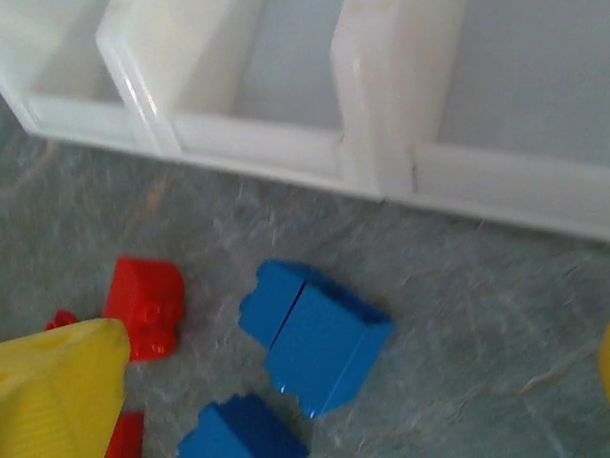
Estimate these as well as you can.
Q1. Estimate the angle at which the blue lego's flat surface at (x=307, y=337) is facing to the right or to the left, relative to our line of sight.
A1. 29° left

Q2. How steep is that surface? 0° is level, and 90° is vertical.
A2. 0°

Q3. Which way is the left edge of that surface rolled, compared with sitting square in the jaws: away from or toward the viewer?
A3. away

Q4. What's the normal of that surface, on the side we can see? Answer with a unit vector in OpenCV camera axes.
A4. x=-0.49, y=-0.12, z=-0.86

